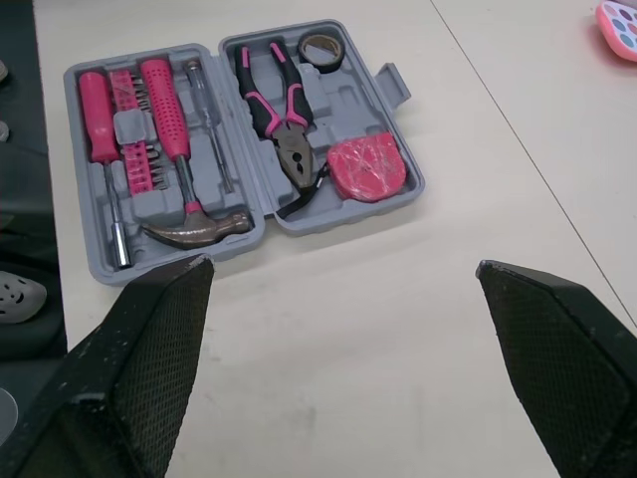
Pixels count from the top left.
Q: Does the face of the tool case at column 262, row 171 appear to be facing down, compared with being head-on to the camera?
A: no
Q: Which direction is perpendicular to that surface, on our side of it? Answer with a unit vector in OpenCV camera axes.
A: x=0.03, y=-0.39, z=-0.92
